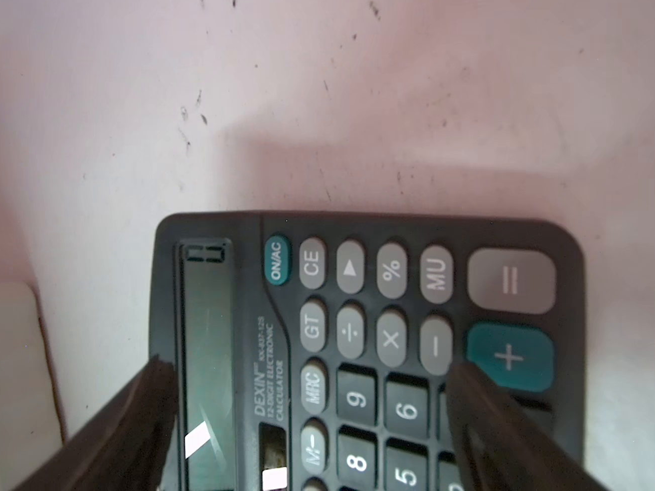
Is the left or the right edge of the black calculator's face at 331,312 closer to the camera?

Right.

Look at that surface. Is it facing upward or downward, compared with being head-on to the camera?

Down.

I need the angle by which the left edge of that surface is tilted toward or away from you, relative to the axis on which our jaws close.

Away by 21 degrees.

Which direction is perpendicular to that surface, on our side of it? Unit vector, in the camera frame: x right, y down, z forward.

(-0.33, 0.12, -0.94)

